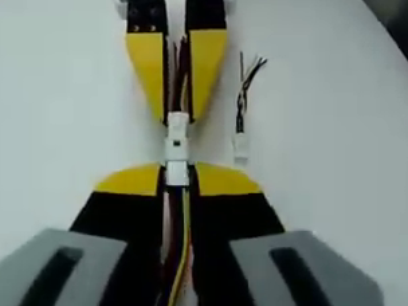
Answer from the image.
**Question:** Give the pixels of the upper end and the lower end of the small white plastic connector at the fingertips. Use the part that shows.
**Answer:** (177,112) and (177,185)

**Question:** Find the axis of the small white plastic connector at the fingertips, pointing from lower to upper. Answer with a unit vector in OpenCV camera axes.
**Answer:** x=-0.07, y=-0.83, z=0.56

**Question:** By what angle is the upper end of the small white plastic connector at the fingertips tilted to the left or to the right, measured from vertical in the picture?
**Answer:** 0 degrees

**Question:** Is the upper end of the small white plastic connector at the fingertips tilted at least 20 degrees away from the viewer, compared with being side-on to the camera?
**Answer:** Yes

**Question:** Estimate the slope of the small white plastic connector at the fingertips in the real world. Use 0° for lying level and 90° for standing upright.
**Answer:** 6 degrees

